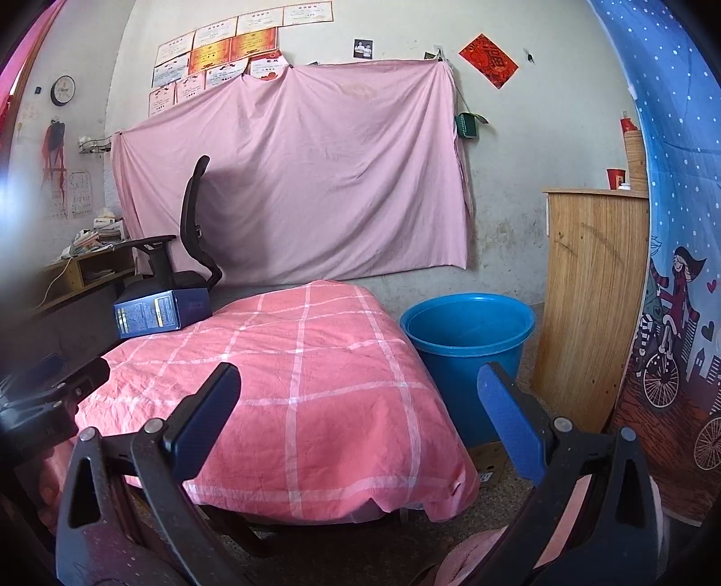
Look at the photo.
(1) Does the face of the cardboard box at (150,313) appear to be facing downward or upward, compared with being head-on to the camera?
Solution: down
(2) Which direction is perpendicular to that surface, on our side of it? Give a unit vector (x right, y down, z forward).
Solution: [0.07, 0.07, -1.00]
